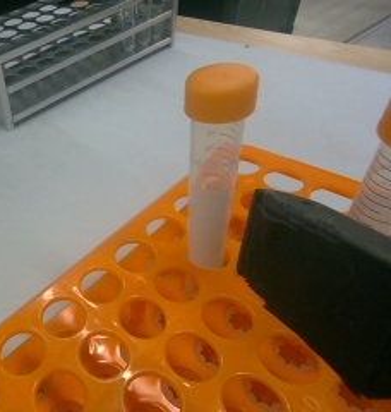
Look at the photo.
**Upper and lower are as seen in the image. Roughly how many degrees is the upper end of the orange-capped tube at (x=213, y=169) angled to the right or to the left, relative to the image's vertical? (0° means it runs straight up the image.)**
right by 6 degrees

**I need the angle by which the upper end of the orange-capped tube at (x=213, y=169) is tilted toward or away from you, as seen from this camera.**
toward by 40 degrees

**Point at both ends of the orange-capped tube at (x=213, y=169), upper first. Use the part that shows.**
(x=224, y=65) and (x=202, y=268)

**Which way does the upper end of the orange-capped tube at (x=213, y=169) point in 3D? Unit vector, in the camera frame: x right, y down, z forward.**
[0.05, -0.74, -0.67]

